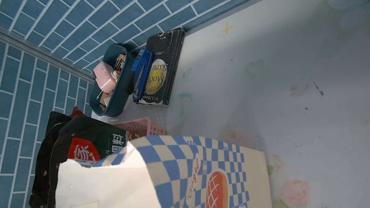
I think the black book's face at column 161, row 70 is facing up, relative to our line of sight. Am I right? Yes
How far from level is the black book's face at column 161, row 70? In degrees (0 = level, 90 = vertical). 1 deg
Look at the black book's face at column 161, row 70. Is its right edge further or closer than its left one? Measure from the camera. Closer
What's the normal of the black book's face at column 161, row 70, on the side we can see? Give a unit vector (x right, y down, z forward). x=-0.52, y=-0.33, z=-0.79
